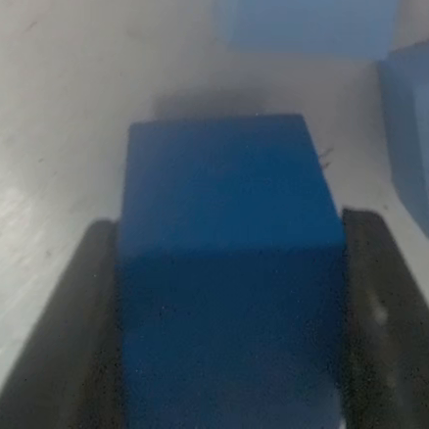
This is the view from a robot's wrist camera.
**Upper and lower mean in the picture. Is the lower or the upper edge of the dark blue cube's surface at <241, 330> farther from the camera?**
Lower

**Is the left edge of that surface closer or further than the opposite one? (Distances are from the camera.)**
Closer

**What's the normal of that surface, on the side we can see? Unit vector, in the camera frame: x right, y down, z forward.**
[0.15, 0.49, -0.86]

